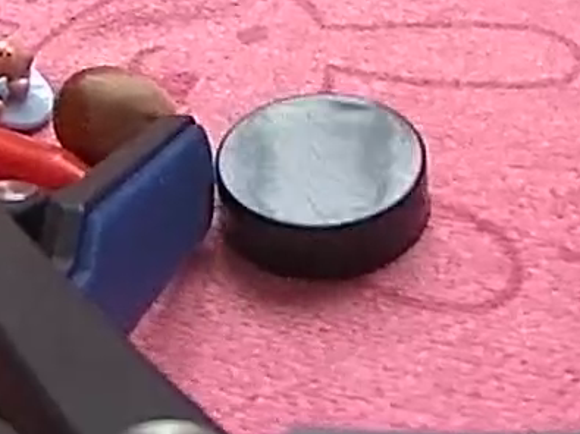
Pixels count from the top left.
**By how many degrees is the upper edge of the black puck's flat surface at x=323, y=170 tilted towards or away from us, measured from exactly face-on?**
away from us by 44°

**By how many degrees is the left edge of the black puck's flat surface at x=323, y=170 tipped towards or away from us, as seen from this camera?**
away from us by 3°

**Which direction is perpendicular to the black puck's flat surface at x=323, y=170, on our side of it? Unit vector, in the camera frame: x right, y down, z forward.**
[-0.06, -0.66, -0.75]

